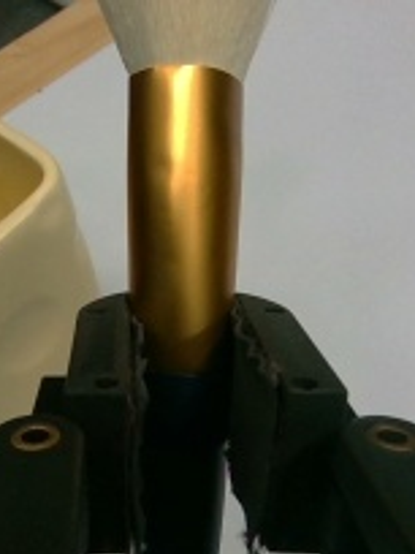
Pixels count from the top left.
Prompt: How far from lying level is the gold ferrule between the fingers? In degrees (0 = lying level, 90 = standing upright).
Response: 47°

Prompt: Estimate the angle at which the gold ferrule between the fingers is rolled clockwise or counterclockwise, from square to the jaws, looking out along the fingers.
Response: 0°

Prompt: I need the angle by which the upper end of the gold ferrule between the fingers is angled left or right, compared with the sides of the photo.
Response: right by 1°

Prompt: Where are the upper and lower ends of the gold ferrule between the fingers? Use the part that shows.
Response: (187, 65) and (182, 373)

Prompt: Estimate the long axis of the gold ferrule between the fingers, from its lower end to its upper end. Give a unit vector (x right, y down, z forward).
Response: x=0.02, y=-0.98, z=-0.18

